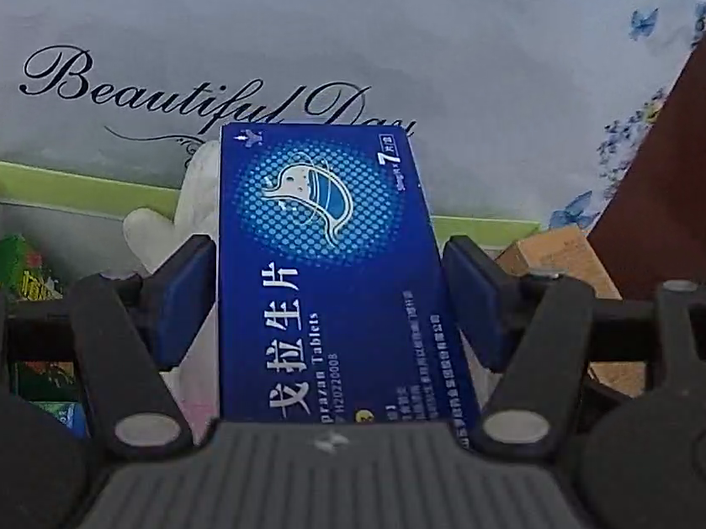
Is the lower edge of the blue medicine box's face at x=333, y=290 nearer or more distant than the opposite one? Nearer
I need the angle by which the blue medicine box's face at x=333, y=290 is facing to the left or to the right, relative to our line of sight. Right by 5 degrees
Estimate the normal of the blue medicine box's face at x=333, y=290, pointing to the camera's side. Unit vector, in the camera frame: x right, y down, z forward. (0.10, -0.54, -0.83)
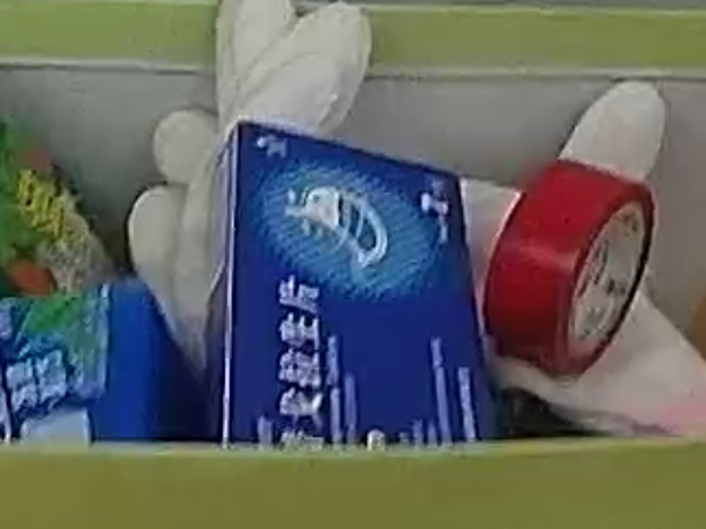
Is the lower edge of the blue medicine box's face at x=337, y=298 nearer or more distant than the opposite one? Nearer
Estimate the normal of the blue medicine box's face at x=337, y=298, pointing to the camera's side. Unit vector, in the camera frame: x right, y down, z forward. (0.32, -0.69, -0.64)
